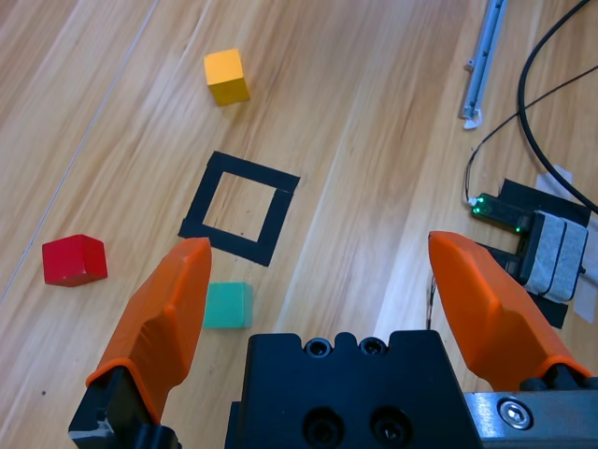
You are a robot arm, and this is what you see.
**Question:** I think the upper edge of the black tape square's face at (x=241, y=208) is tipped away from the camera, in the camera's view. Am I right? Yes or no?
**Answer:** yes

